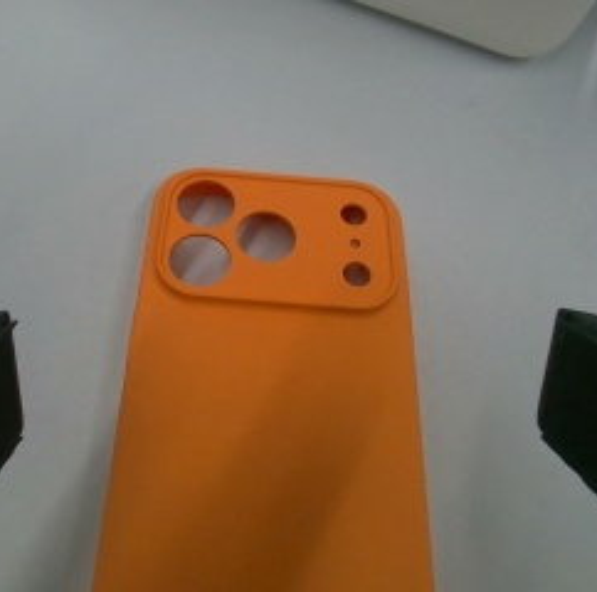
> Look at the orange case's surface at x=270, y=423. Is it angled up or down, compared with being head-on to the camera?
Up.
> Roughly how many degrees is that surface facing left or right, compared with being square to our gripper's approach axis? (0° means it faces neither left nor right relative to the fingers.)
3° right.
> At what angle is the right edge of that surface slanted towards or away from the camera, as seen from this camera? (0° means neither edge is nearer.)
7° away.
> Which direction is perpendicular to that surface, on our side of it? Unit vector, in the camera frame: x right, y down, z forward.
(0.16, -0.43, -0.89)
